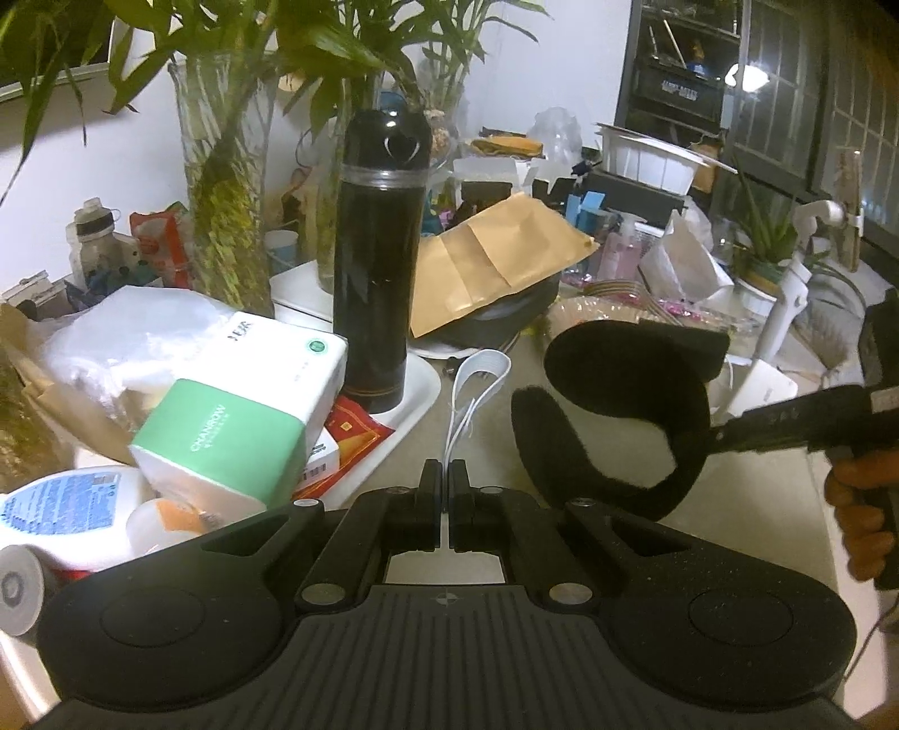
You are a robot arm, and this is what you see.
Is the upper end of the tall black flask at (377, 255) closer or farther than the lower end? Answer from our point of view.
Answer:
closer
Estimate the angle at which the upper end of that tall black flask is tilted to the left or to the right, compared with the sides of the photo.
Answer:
right by 3 degrees
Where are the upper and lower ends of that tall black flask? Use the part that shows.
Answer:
(389, 98) and (372, 414)
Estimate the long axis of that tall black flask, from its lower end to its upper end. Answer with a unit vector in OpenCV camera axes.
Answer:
x=0.12, y=-0.84, z=-0.53
